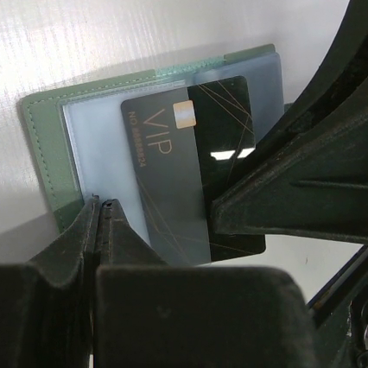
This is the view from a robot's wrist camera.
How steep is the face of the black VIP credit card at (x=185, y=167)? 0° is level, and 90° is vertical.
30 degrees.
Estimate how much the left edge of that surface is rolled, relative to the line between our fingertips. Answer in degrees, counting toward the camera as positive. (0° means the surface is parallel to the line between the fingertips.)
5
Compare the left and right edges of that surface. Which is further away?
The right edge.
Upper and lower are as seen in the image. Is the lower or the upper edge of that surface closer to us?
The upper edge.
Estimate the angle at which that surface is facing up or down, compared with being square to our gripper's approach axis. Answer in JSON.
{"direction": "up", "degrees": 40}
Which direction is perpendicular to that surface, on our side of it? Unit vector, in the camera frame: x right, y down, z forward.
x=0.25, y=0.24, z=-0.94
